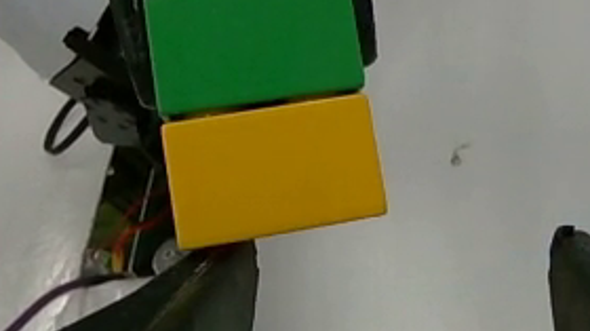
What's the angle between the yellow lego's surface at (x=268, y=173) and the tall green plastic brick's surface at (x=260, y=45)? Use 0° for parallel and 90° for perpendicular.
2°
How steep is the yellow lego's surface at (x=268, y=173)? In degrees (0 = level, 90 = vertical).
39°
